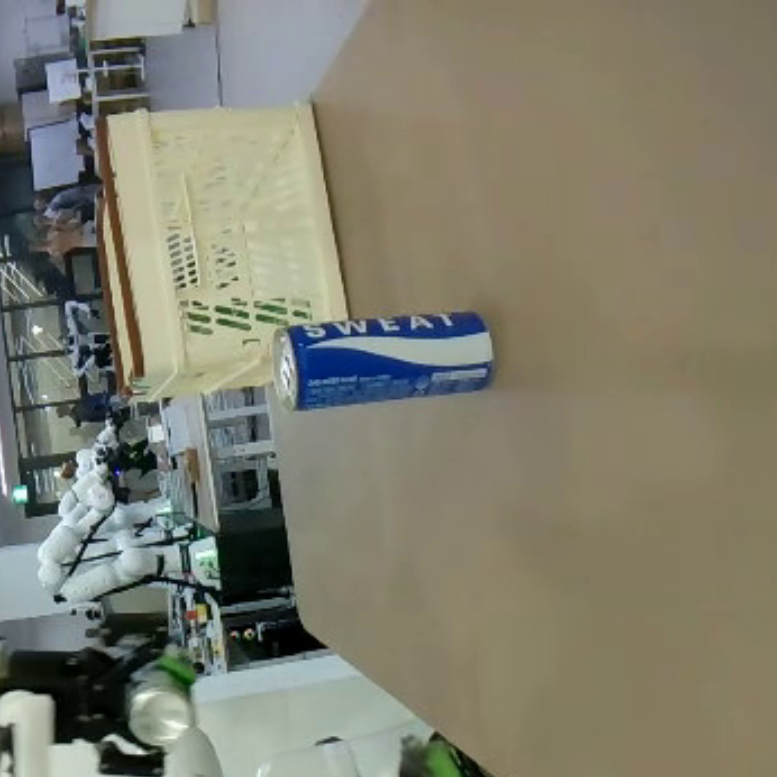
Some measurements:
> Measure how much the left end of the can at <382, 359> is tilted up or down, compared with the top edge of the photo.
down by 6 degrees
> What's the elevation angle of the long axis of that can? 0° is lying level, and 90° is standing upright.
87 degrees
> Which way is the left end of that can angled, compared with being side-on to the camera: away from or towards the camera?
towards the camera
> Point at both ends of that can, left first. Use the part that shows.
<273, 371> and <492, 350>
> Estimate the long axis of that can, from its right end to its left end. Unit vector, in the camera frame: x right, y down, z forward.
[-0.94, 0.11, -0.32]
